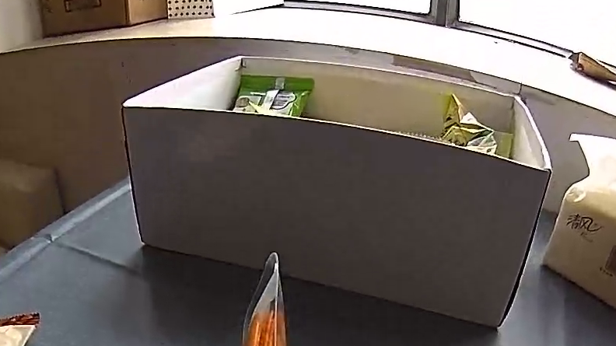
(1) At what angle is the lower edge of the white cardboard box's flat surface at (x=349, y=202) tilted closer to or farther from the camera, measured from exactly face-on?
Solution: 26° farther from the camera
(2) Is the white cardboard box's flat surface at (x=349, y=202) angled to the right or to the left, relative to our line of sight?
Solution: to the left
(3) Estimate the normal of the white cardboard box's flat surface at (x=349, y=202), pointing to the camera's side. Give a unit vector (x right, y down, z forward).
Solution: (-0.30, 0.37, -0.88)
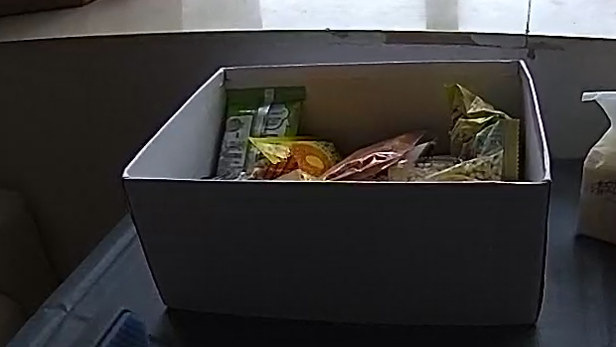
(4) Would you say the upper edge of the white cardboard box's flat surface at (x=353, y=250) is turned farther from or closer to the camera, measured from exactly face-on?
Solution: closer to the camera
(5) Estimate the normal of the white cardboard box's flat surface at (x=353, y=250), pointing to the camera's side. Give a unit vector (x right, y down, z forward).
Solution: (-0.22, 0.52, -0.83)
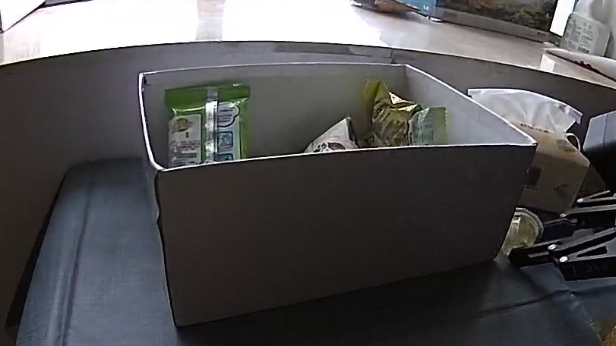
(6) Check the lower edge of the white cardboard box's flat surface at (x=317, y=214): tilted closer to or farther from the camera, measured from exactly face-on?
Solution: farther from the camera
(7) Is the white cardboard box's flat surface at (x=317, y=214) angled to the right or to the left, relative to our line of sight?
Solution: to the right
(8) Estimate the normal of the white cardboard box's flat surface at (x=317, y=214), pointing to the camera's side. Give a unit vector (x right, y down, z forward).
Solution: (0.37, 0.46, -0.81)
